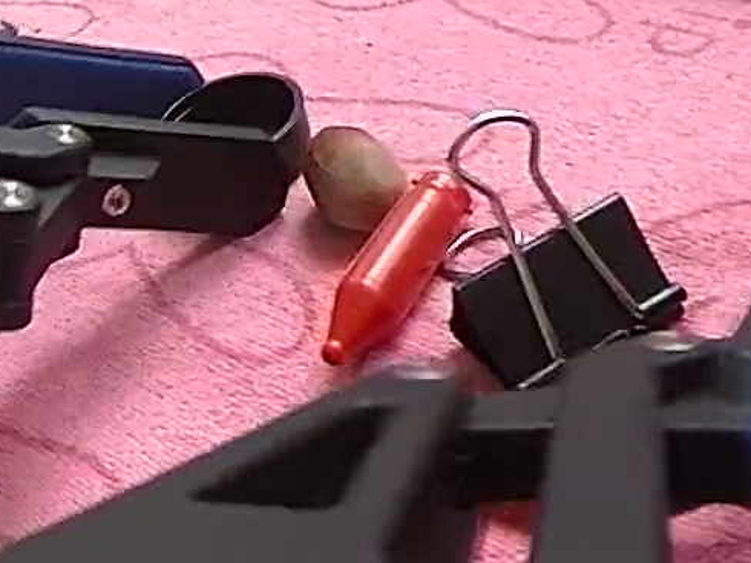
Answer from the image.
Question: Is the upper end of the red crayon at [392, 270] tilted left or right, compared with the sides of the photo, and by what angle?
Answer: 34 degrees right

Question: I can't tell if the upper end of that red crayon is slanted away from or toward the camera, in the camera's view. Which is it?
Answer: away from the camera

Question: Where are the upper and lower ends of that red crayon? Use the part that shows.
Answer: [455, 176] and [330, 365]

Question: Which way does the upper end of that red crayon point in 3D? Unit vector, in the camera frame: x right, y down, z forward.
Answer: x=0.49, y=-0.69, z=0.53

